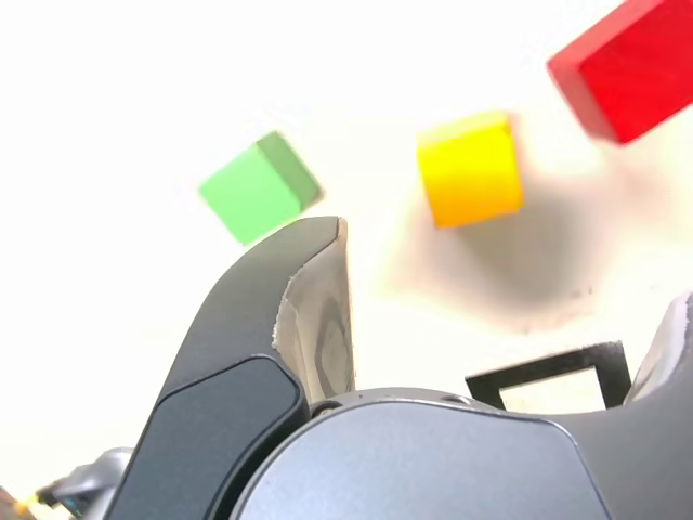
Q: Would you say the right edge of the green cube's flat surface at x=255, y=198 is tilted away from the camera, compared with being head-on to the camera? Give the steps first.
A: Normal (right, down, forward): [-0.12, 0.42, -0.90]
Result: No
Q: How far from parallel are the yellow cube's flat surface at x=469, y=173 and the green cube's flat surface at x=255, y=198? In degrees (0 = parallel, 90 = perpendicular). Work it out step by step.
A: Normal (right, down, forward): [-0.14, 0.45, -0.88]
Other normal: [-0.12, 0.42, -0.90]
Result: 2 degrees
